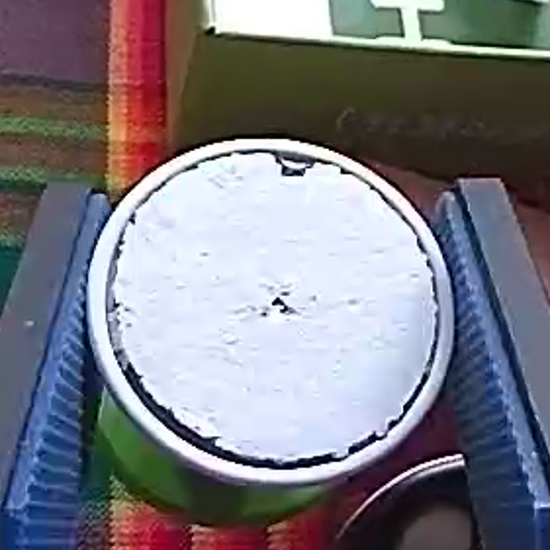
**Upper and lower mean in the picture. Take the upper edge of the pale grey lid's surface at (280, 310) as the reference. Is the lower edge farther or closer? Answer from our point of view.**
Closer.

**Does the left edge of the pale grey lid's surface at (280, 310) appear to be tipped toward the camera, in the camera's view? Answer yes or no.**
Yes.

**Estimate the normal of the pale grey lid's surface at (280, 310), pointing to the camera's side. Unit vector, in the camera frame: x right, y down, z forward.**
[0.18, -0.34, -0.92]

